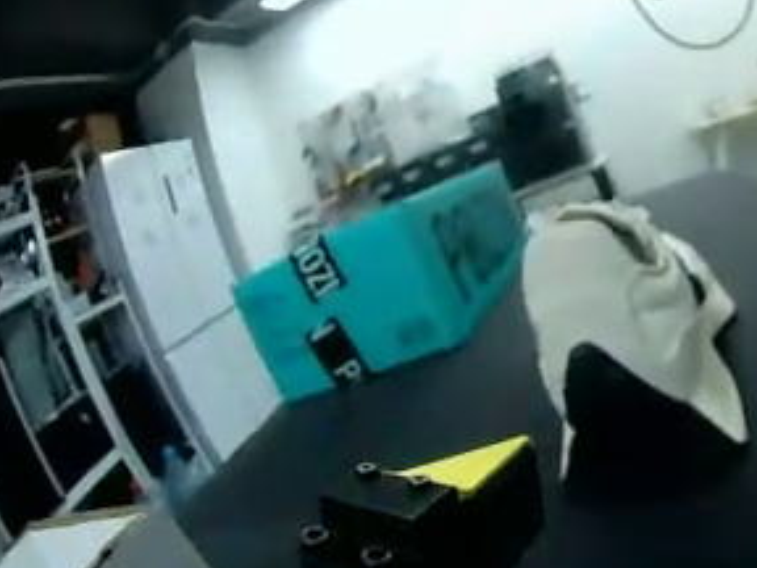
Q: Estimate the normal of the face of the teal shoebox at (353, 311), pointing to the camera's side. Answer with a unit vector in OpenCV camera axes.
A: x=-0.42, y=0.34, z=-0.84
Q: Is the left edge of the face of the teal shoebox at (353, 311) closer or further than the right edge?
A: Further.
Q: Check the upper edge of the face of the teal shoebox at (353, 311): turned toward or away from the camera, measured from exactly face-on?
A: Toward.
